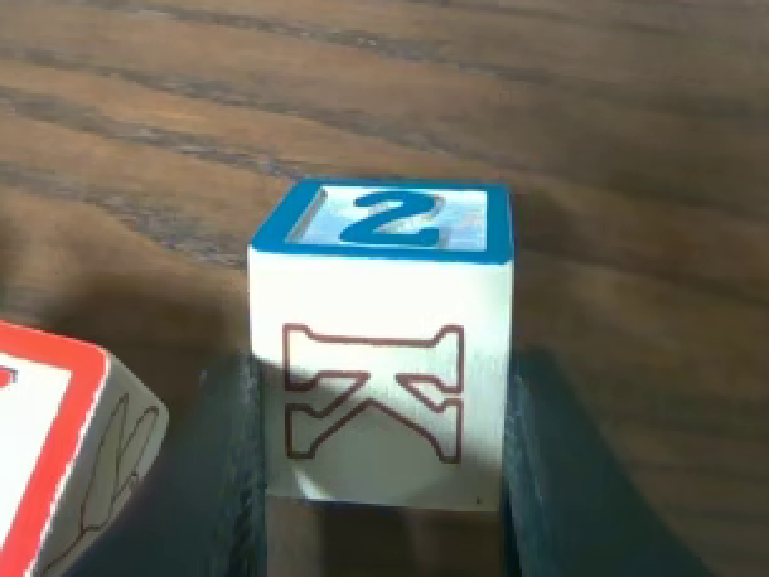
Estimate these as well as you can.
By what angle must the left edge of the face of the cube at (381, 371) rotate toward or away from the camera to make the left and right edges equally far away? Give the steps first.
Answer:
Normal (right, down, forward): [-0.09, 0.32, -0.94]
Result: turn it toward the camera by 6°
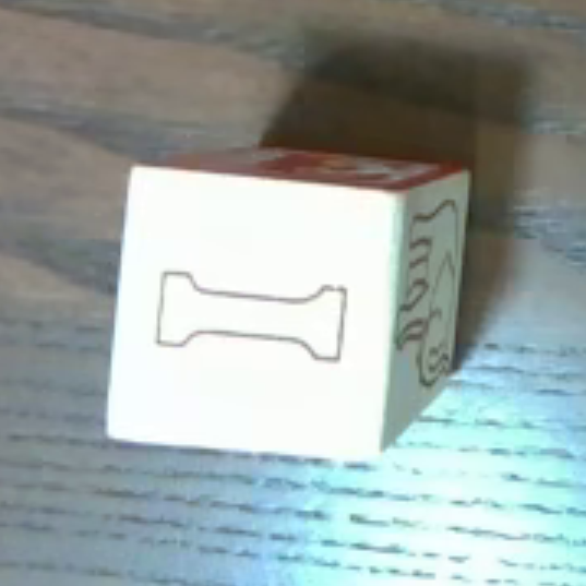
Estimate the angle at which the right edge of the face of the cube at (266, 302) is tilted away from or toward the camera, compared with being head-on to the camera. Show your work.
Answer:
Normal (right, down, forward): [-0.38, 0.19, -0.91]
Result: toward by 24°
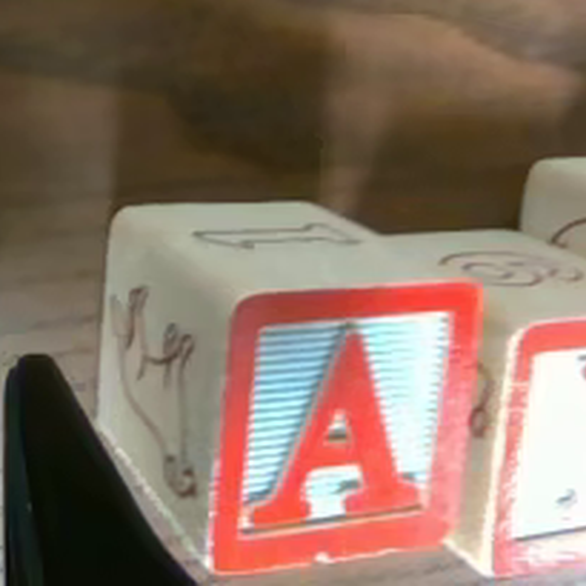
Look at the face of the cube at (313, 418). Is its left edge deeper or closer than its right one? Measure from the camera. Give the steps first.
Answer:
Normal (right, down, forward): [0.53, 0.32, -0.78]
Result: closer
